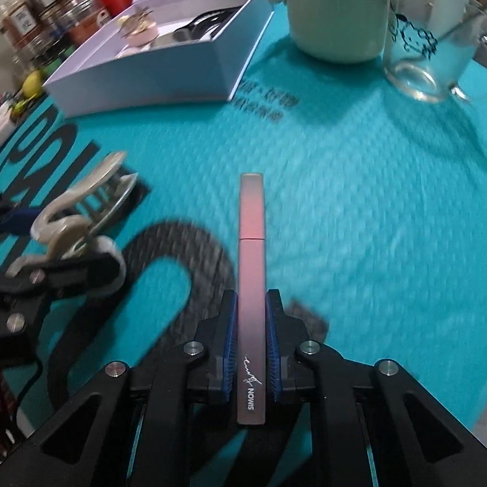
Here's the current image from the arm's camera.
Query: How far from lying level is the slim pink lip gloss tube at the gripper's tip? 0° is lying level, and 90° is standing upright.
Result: 3 deg
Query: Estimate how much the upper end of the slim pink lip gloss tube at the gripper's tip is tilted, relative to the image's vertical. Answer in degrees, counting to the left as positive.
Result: 0
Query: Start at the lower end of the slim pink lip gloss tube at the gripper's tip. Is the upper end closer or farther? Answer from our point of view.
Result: Farther
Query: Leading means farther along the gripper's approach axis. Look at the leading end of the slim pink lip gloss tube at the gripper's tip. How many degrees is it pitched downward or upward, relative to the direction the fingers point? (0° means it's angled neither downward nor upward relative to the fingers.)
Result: 50 deg up
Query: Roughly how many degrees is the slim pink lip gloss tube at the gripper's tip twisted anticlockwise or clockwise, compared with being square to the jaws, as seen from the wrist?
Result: 0 deg
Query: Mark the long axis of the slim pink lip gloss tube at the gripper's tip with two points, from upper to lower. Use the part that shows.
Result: [252, 173] and [252, 425]
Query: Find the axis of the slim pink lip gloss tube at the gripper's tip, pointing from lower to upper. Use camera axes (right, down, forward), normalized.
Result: x=0.01, y=-0.93, z=0.38
